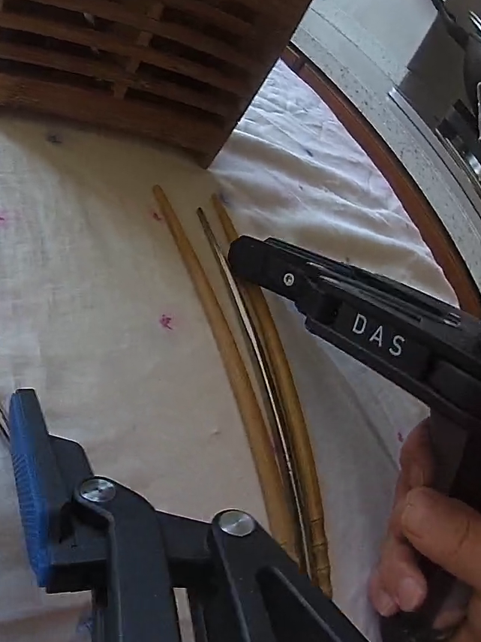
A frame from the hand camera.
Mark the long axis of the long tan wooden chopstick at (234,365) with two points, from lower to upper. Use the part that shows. (286,552) and (154,186)
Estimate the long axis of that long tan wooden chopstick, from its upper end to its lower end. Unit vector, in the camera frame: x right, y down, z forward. [0.40, 0.87, -0.29]
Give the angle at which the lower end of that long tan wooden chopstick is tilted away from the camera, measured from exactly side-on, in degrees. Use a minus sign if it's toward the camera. -15
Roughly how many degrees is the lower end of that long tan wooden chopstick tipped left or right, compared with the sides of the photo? 20° right
